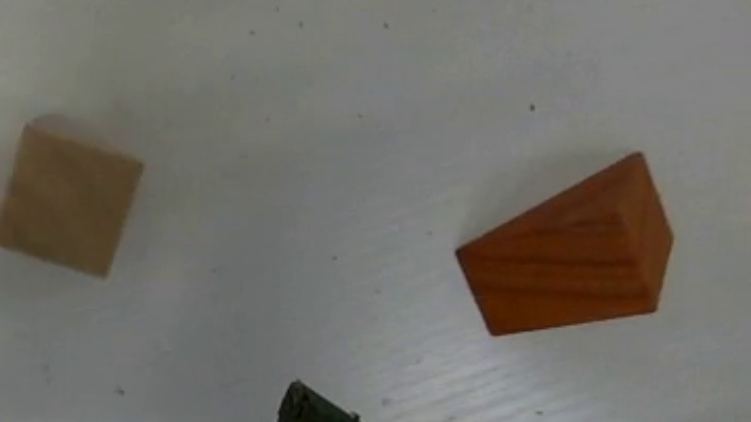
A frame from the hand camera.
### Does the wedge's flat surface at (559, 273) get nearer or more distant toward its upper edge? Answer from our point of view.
Nearer

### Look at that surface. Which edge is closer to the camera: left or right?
The right edge

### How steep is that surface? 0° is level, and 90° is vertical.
45 deg

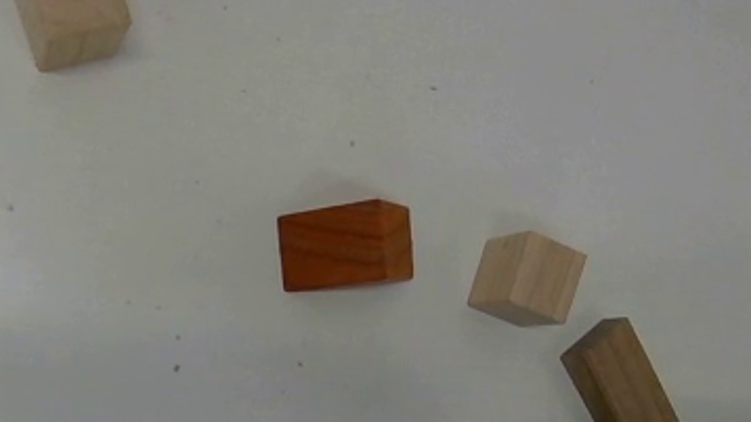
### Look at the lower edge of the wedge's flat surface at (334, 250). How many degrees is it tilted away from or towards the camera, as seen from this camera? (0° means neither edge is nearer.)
1 deg towards the camera

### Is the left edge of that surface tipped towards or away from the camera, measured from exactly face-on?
Away from the camera

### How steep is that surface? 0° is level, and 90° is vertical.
45 deg

